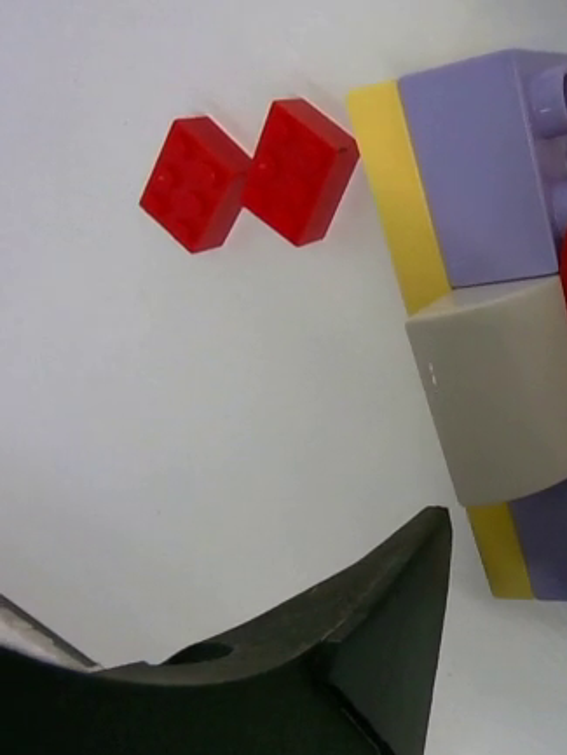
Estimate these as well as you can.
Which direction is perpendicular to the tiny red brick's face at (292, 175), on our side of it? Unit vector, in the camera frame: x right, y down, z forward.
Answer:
x=-0.58, y=0.38, z=-0.72
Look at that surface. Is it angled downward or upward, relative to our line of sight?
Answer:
Downward
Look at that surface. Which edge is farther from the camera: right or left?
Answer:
The left edge
